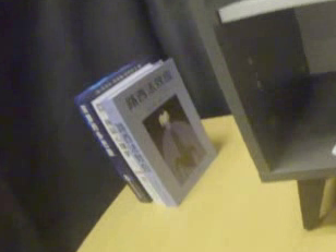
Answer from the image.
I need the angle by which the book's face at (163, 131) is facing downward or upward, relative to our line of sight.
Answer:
downward by 1°
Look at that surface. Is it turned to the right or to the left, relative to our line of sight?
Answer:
to the right
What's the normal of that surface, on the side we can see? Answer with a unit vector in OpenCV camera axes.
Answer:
x=0.71, y=0.01, z=-0.70
